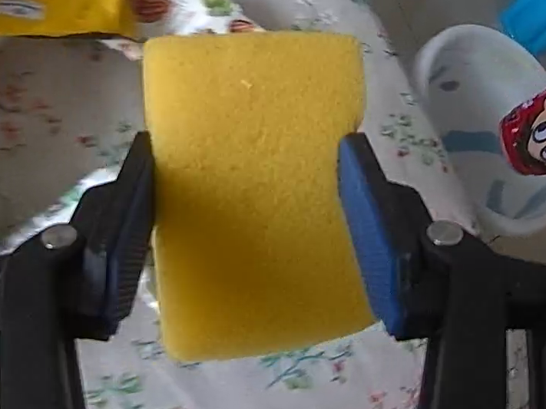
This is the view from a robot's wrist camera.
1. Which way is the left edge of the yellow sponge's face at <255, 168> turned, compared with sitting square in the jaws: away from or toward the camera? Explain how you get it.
Normal (right, down, forward): (0.24, 0.08, -0.97)
Line between the fingertips: (1.00, -0.01, 0.06)
Result: toward the camera
